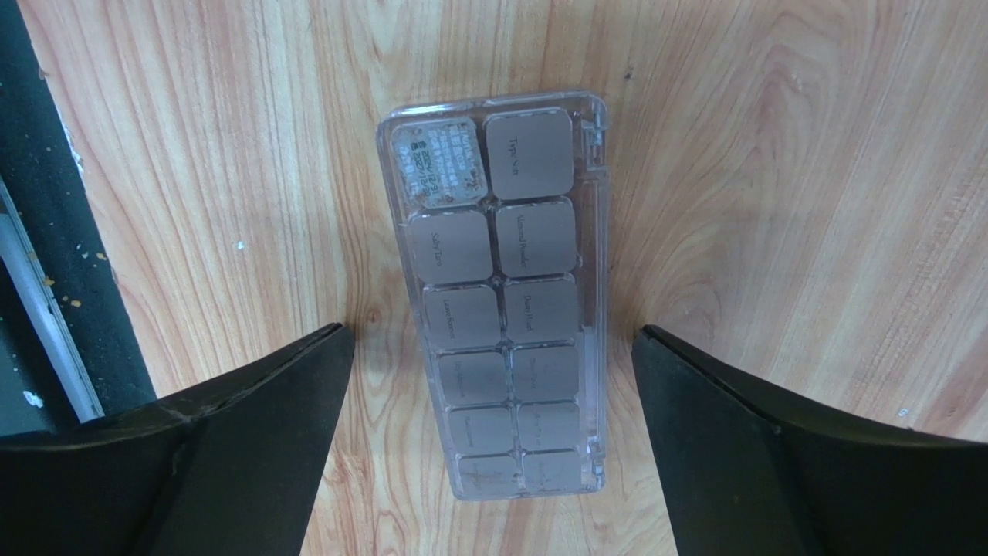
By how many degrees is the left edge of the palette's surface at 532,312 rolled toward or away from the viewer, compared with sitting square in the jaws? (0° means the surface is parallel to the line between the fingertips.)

0 degrees

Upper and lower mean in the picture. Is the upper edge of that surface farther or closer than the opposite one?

closer

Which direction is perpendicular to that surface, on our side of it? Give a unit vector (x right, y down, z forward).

x=0.01, y=0.49, z=-0.87

